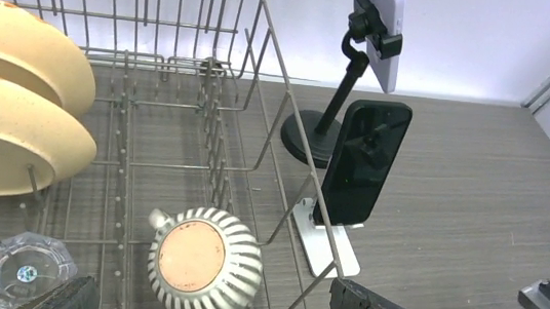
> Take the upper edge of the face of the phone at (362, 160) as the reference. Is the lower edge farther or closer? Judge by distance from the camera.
Farther
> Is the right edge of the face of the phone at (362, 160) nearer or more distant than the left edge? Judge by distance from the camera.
More distant
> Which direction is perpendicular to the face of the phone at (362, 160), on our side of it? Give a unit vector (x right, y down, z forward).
x=0.27, y=0.48, z=-0.83
